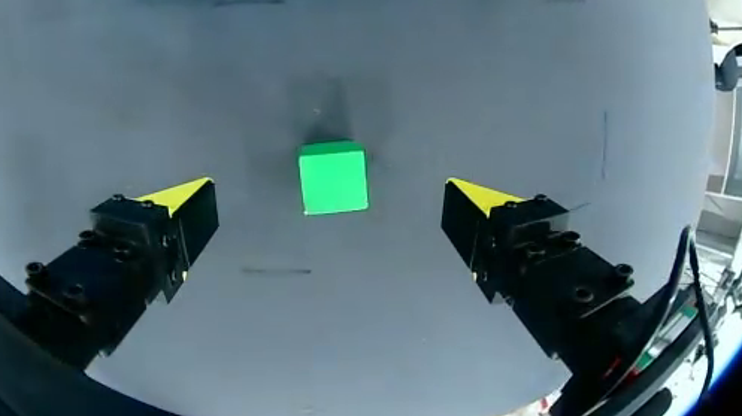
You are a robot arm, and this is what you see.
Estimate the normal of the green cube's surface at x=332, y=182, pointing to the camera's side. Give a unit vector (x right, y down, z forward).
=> [0.15, 0.36, -0.92]
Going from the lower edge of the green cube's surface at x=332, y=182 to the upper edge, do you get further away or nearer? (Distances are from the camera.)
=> nearer
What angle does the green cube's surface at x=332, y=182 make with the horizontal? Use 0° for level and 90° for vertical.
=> 1 degree
